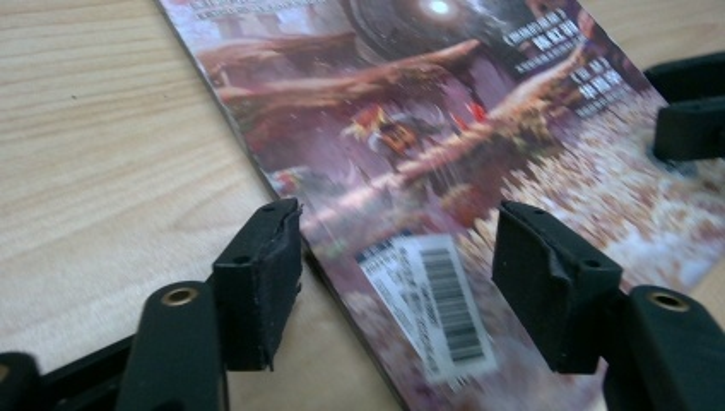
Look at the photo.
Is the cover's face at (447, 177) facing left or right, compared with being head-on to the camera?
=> right
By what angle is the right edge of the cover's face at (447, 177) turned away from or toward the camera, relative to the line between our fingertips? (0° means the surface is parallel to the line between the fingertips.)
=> away from the camera by 10 degrees
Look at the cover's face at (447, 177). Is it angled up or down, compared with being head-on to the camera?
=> up
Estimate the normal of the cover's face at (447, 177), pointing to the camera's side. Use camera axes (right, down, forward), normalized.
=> (0.17, -0.47, -0.87)
